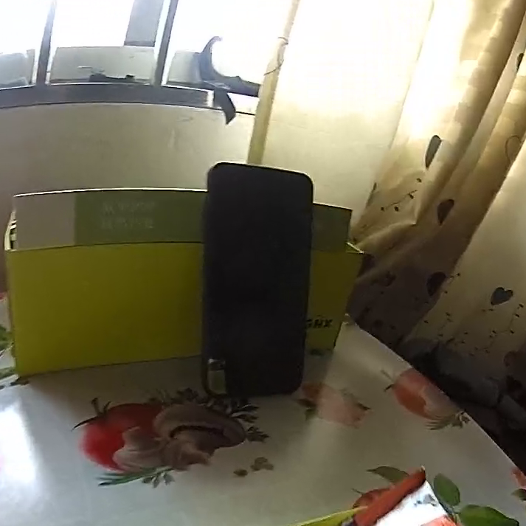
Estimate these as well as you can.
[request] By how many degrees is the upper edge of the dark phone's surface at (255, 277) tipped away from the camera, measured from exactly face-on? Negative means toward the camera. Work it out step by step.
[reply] Normal (right, down, forward): (0.40, 0.00, -0.92)
Result: -2
